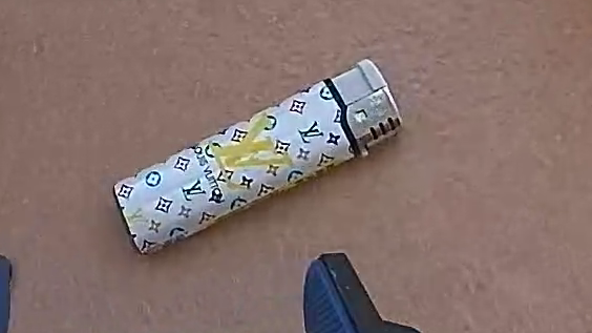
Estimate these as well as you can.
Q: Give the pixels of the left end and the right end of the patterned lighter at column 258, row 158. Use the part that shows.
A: column 122, row 222 and column 392, row 90
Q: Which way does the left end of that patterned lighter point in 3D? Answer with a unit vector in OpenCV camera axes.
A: [-0.90, 0.44, -0.04]
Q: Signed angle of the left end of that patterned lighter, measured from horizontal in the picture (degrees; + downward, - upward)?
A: 26
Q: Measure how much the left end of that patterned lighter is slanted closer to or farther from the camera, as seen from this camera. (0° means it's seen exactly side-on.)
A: 0 degrees
